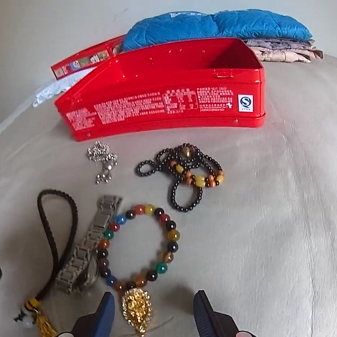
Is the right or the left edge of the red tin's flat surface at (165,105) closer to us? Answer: Right
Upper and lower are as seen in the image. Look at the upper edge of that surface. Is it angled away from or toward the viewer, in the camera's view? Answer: Toward
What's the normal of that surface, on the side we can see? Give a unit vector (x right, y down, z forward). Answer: [-0.18, 0.66, -0.73]
